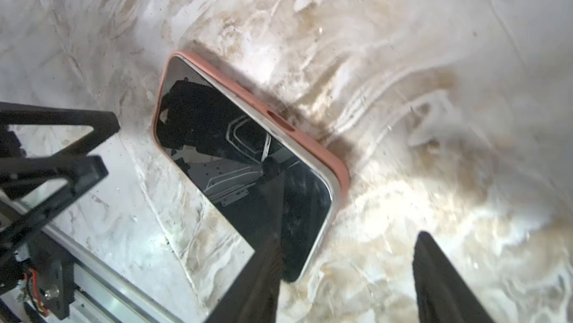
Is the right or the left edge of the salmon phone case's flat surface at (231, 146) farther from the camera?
the left edge
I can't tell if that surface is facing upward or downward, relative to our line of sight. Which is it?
downward
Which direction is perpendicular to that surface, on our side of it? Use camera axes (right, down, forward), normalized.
[-0.64, 0.28, -0.71]
